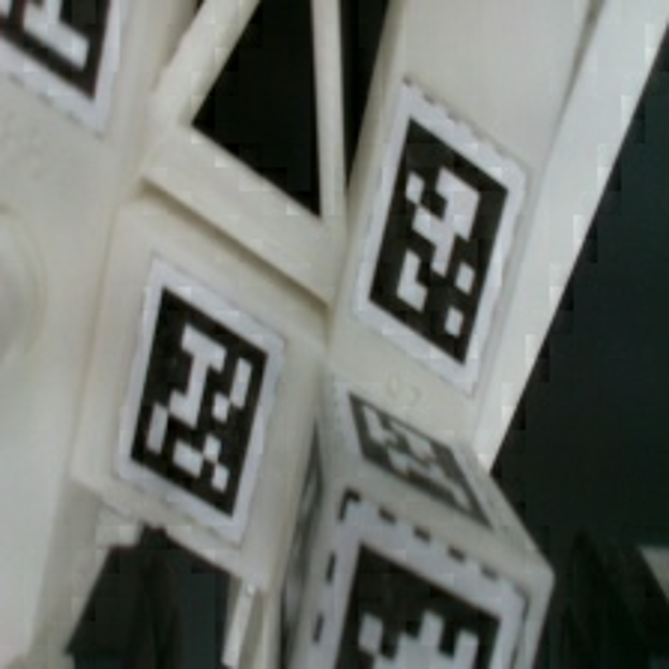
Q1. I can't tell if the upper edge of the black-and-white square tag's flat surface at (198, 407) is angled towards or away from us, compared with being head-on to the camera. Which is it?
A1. Towards

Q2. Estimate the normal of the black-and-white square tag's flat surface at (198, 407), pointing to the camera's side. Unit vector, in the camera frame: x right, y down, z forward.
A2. x=0.06, y=0.21, z=-0.98

